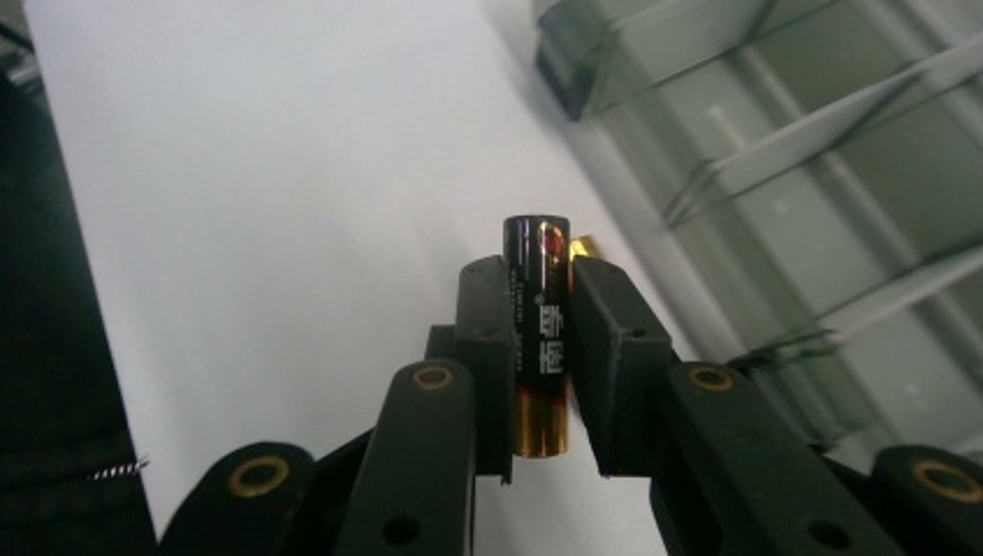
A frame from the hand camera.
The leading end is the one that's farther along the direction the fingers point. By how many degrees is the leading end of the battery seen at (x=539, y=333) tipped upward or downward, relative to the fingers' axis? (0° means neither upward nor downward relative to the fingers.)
66 degrees upward.
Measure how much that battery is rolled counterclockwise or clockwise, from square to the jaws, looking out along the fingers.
3 degrees counterclockwise.
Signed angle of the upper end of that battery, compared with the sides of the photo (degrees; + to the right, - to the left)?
-3
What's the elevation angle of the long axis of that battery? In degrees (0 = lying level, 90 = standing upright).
9 degrees.
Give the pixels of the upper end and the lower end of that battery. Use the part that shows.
(x=534, y=215) and (x=545, y=457)
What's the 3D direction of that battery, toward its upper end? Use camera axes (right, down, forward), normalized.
(-0.04, -0.99, 0.10)
